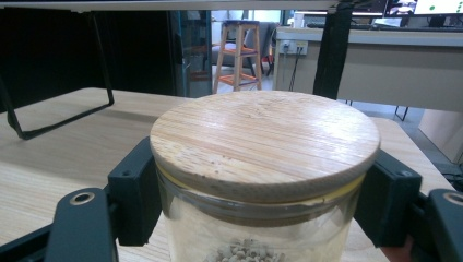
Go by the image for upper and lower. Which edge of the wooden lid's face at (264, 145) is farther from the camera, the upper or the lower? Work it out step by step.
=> Normal (right, down, forward): x=-0.02, y=-0.88, z=-0.47
Result: Upper
